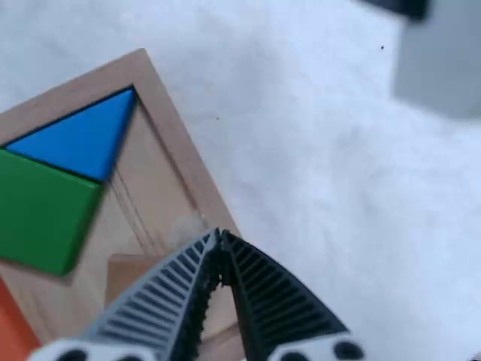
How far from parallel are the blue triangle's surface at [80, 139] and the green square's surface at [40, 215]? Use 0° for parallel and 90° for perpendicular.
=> 6 degrees
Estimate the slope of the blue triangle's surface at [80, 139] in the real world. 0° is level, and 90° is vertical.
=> 2 degrees
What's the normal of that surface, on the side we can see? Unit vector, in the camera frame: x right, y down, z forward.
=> [0.10, -0.06, -0.99]
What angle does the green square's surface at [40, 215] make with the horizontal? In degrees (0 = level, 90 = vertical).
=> 4 degrees
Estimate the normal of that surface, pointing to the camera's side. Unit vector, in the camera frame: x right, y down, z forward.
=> [0.12, 0.04, -0.99]
